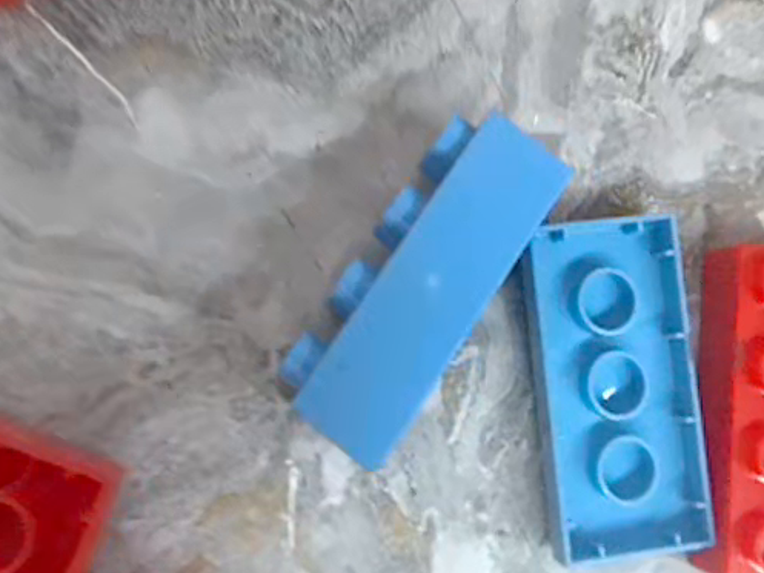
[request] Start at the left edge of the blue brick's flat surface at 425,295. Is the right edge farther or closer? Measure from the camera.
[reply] farther
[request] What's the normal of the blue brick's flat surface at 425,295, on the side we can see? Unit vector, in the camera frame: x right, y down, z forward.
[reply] [0.14, -0.03, -0.99]
